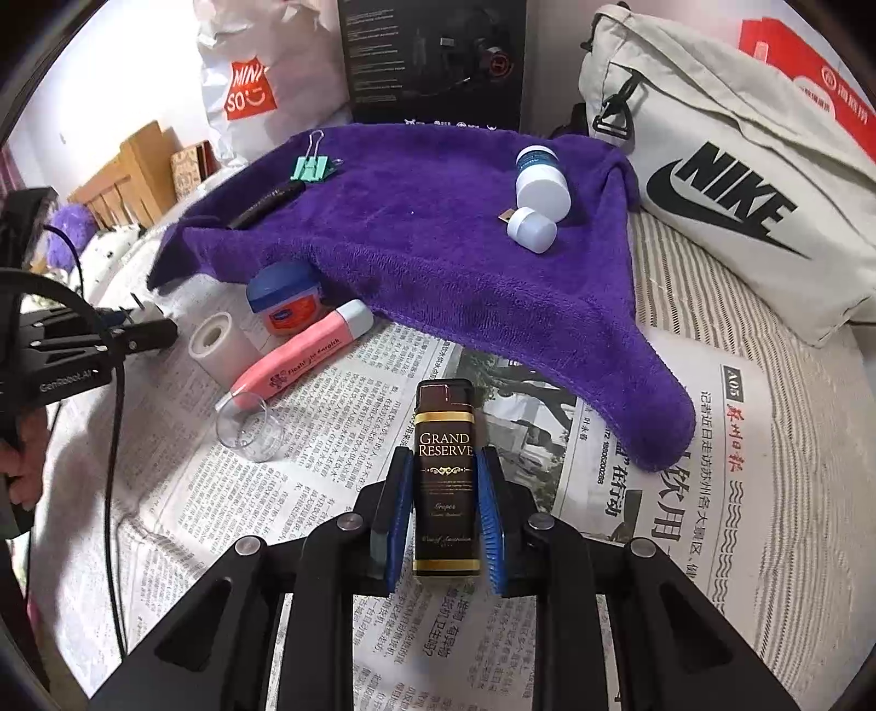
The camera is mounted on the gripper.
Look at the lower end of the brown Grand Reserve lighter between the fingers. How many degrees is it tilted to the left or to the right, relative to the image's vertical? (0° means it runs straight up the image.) 2° right
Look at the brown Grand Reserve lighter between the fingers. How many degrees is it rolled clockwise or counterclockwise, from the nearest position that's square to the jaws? 3° CCW
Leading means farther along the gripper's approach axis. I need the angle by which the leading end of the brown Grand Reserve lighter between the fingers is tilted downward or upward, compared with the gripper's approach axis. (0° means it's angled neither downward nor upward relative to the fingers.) 46° up
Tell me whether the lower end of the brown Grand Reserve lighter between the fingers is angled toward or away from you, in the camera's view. Toward
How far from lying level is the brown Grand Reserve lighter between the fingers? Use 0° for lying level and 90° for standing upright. 4°
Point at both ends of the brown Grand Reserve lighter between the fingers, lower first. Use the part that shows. (450,576) and (442,379)
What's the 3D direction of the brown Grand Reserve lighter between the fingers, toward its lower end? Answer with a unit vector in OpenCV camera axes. [0.03, 0.84, -0.54]
